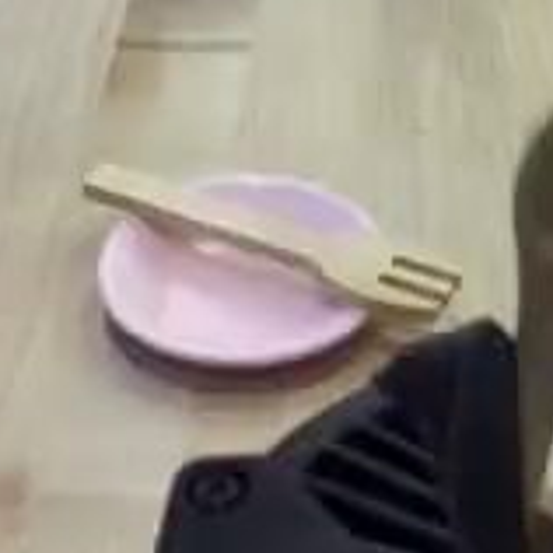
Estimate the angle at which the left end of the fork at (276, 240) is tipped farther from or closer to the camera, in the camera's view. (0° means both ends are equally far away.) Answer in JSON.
{"direction": "farther", "degrees": 23}
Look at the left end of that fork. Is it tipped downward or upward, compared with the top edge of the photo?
Up.
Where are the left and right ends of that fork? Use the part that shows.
(86, 178) and (455, 298)
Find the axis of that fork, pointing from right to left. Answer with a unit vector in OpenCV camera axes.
(-0.88, -0.30, 0.37)
